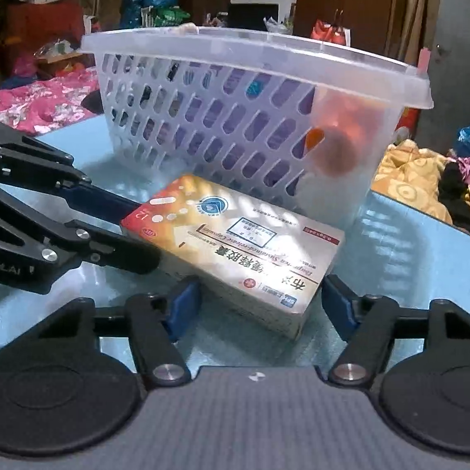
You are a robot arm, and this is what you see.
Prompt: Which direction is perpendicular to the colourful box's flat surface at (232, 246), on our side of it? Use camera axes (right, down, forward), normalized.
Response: [-0.03, -0.73, -0.69]

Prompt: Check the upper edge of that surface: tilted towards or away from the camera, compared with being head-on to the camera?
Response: away

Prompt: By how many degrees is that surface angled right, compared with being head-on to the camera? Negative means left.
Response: -3

